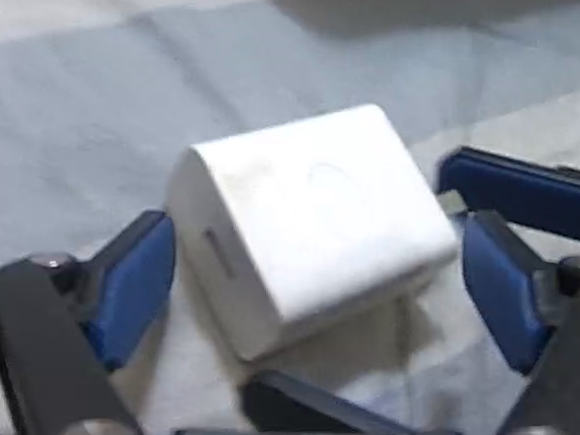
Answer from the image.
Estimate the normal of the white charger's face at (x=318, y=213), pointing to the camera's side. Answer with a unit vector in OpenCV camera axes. x=0.39, y=-0.41, z=-0.83
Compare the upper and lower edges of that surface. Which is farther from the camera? the upper edge
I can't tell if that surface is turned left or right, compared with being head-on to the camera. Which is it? right
